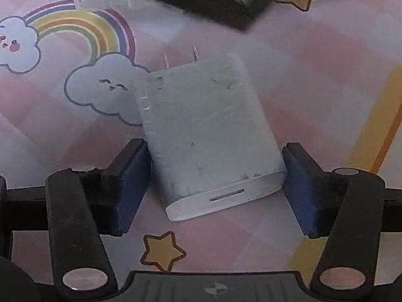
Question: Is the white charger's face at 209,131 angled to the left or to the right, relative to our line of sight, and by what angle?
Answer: 3 degrees to the left

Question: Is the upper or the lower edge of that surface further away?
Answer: The upper edge

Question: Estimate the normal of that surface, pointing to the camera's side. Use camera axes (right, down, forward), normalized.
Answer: [-0.07, -0.36, -0.93]

